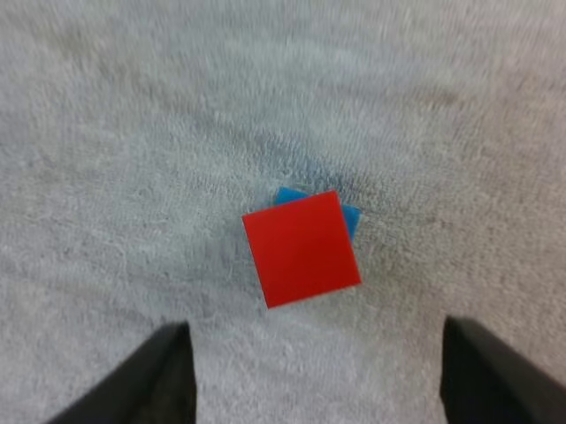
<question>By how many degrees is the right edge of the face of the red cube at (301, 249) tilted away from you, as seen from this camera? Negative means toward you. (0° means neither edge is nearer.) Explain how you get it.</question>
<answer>Normal (right, down, forward): (0.01, 0.05, -1.00)
Result: 2</answer>
